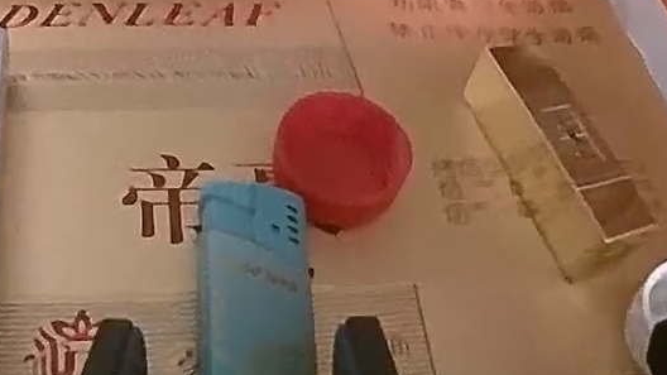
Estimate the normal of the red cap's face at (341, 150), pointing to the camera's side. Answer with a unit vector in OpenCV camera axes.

[0.27, -0.42, -0.87]

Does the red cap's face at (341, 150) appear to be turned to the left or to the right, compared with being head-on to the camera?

Right

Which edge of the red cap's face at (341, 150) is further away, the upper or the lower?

Upper

